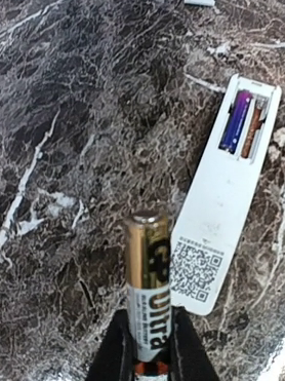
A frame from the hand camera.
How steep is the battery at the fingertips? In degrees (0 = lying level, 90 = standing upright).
38°

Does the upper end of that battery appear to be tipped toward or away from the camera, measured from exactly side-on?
toward

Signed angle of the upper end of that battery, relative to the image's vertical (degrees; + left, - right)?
3

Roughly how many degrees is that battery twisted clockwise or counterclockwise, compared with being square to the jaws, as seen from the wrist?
counterclockwise by 2°

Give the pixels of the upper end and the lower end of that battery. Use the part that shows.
column 145, row 210 and column 153, row 373

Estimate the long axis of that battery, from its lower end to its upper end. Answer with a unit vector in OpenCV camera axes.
[-0.05, -0.95, -0.31]

